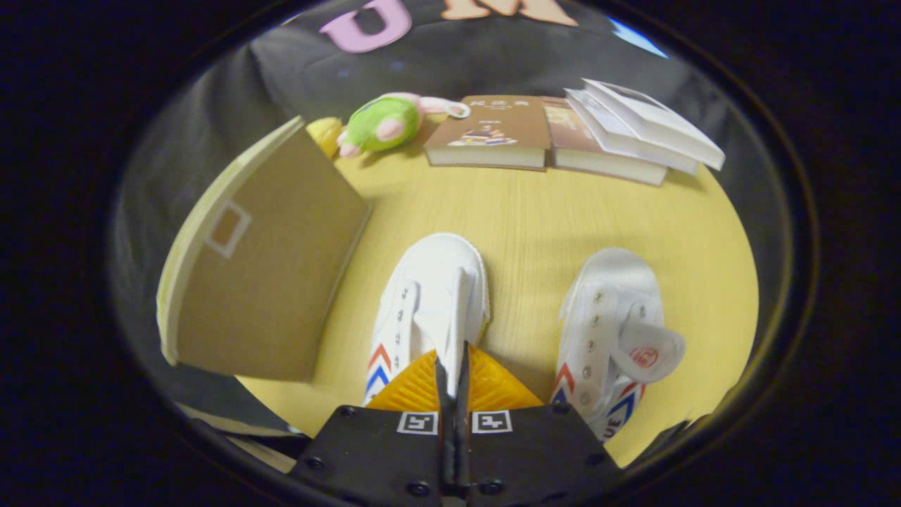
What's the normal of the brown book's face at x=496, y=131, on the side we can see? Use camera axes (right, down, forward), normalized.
x=-0.25, y=-0.45, z=-0.86
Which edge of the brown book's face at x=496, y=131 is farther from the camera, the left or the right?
left
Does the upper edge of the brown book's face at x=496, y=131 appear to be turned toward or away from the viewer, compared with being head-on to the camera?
away
